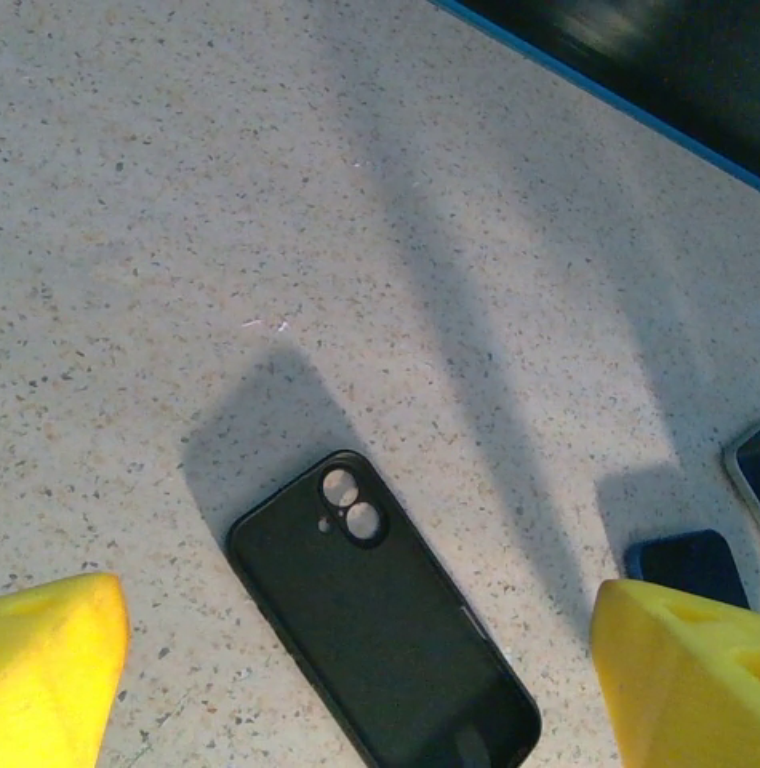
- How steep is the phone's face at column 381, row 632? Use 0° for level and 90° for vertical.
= 1°
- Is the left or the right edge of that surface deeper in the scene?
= the right edge
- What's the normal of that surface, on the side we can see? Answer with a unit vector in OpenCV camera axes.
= (0.41, -0.36, -0.84)
